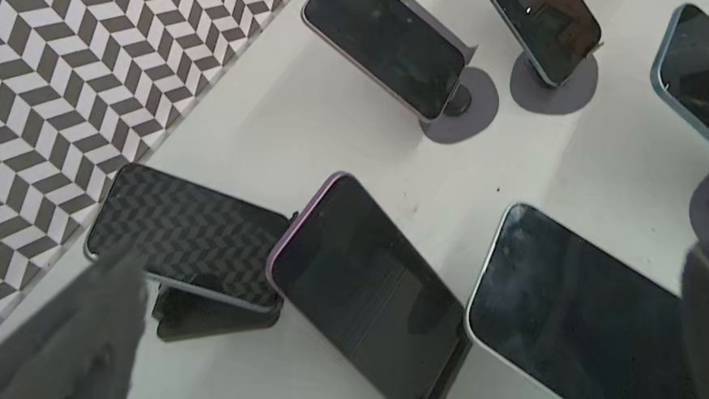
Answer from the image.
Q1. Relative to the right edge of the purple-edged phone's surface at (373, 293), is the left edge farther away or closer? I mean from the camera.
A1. closer

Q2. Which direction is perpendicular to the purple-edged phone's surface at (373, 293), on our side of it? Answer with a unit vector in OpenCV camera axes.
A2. (0.53, 0.21, -0.82)

